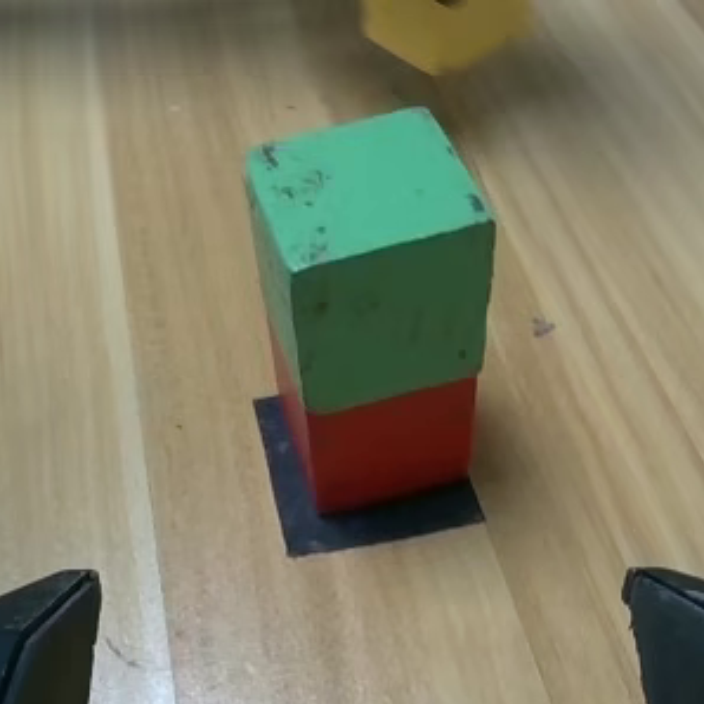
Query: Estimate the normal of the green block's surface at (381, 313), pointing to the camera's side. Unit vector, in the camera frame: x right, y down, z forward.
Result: x=0.27, y=0.64, z=-0.72
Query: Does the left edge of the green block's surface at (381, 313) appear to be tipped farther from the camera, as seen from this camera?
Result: No.
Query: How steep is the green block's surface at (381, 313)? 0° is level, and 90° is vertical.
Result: 89 degrees.
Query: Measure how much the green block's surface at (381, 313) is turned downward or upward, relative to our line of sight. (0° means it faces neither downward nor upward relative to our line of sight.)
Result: Downward by 40 degrees.
